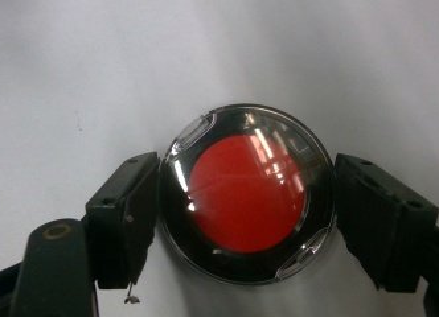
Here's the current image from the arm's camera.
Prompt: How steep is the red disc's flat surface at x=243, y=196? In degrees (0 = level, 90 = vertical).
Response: 1°

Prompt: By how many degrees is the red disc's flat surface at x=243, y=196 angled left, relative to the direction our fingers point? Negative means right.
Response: 3

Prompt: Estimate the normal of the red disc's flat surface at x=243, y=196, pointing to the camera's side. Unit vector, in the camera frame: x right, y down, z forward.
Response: x=-0.03, y=-0.13, z=-0.99

